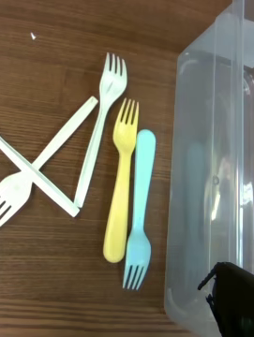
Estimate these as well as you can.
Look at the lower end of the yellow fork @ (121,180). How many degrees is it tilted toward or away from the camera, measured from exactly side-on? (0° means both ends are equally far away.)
14° toward.

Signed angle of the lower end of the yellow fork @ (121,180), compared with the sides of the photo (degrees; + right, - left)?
-6

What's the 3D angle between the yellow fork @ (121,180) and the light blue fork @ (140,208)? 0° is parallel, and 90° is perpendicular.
1°.

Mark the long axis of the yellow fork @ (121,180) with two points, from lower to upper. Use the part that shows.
(113,262) and (129,99)

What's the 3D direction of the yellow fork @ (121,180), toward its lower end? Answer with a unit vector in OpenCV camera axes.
[-0.09, 0.96, -0.26]

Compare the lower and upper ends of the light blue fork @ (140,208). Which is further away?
Upper.

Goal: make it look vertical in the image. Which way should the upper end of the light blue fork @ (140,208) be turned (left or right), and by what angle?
Turn it 4° left.

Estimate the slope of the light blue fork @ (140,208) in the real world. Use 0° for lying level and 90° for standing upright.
2°.

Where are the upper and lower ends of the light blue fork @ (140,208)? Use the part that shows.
(146,130) and (134,290)

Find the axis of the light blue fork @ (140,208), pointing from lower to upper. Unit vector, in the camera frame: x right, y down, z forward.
[0.08, -0.96, 0.27]

